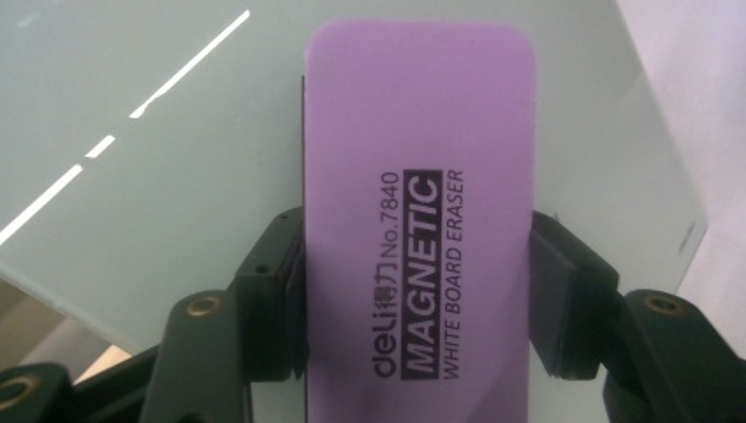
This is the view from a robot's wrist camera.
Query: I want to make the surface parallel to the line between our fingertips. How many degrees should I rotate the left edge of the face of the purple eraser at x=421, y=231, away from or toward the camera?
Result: Turn it 3° away from the camera.
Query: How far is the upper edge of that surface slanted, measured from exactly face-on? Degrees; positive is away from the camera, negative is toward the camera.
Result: -4
